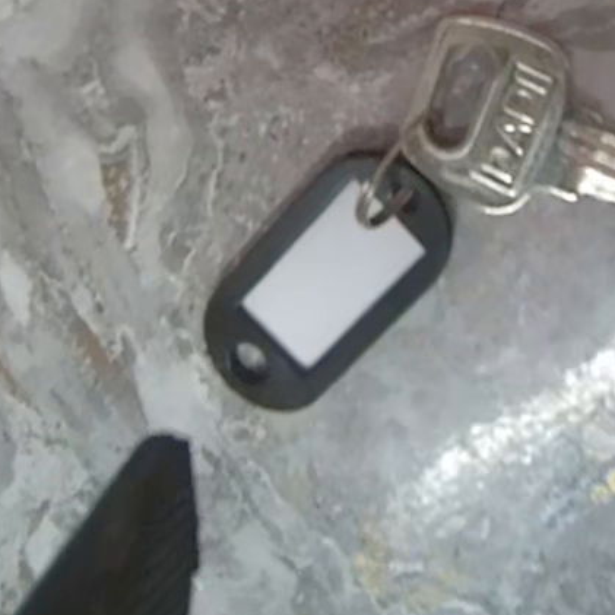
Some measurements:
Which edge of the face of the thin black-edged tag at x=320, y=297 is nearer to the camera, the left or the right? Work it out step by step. Normal (right, down, forward): x=-0.36, y=0.49, z=-0.80
Result: right
